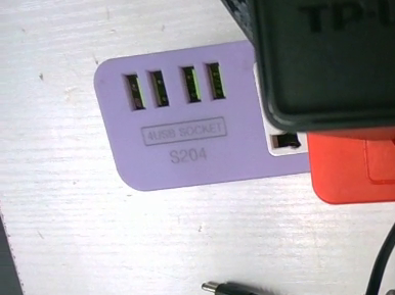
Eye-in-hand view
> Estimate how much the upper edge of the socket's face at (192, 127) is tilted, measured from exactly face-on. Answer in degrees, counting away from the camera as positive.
-3
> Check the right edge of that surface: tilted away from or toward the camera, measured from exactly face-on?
Toward.
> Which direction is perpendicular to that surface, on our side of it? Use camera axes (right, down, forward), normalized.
(-0.56, 0.07, -0.82)
